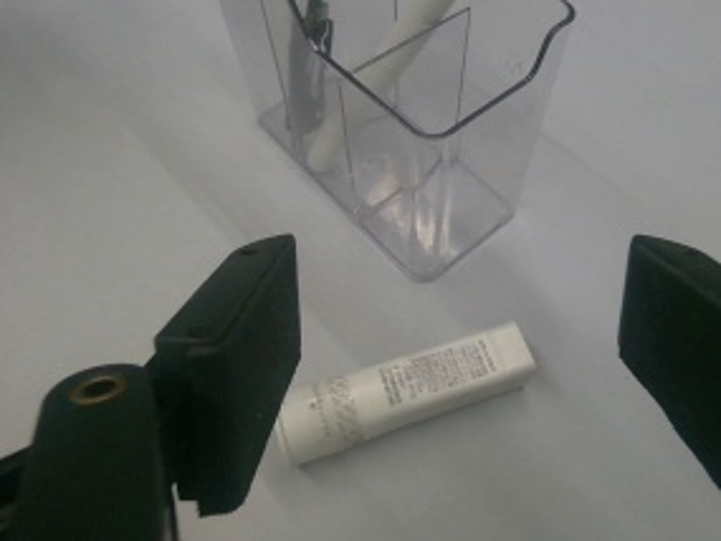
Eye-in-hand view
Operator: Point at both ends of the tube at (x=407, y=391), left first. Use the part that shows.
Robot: (x=279, y=434) and (x=530, y=348)
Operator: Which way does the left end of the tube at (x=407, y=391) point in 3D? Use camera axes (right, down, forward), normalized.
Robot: x=-0.95, y=0.27, z=-0.13
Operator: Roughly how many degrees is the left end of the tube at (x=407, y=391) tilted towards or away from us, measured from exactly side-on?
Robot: 9 degrees towards
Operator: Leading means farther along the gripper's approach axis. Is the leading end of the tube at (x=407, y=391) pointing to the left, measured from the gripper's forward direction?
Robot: nope
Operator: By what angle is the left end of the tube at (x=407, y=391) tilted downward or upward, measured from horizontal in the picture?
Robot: 19 degrees down
